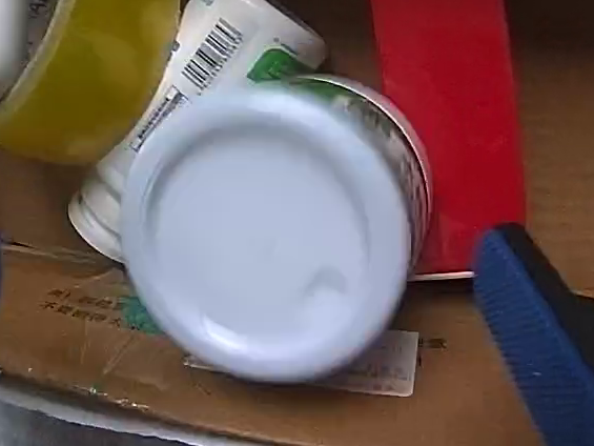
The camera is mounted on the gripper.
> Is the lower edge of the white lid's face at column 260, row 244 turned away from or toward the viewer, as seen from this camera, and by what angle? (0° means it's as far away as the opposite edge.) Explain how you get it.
Normal (right, down, forward): x=-0.22, y=0.10, z=-0.97
Result: away by 8°
